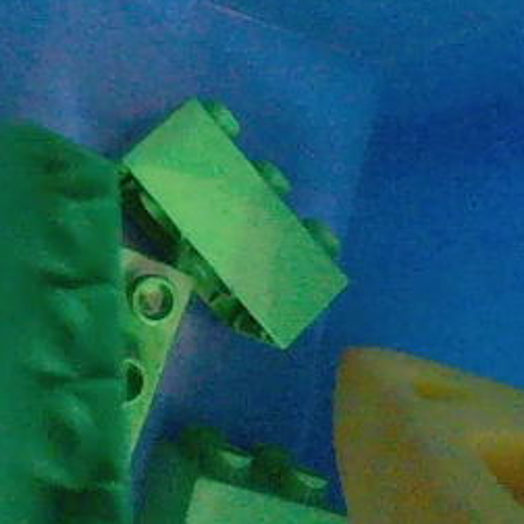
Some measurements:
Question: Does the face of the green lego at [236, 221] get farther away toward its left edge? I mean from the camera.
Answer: no

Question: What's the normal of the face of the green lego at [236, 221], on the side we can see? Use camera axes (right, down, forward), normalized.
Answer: [0.35, 0.02, -0.94]

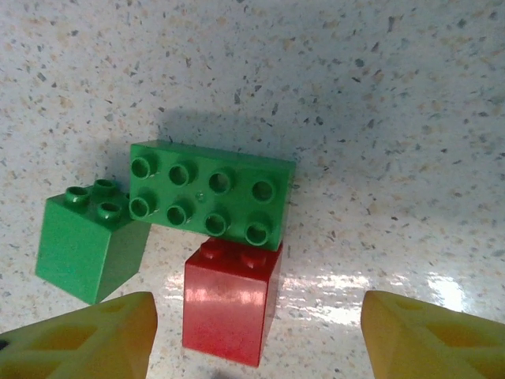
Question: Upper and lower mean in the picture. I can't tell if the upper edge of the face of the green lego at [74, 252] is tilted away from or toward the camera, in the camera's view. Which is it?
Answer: toward

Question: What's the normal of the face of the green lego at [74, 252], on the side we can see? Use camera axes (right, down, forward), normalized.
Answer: [-0.25, 0.22, -0.94]

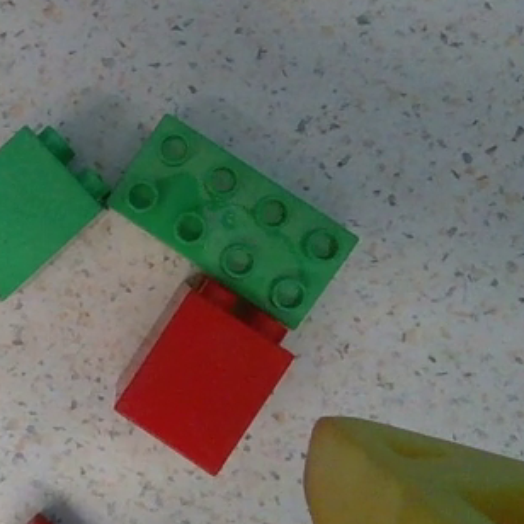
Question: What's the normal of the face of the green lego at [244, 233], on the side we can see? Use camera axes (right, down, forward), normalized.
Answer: [0.18, 0.07, -0.98]

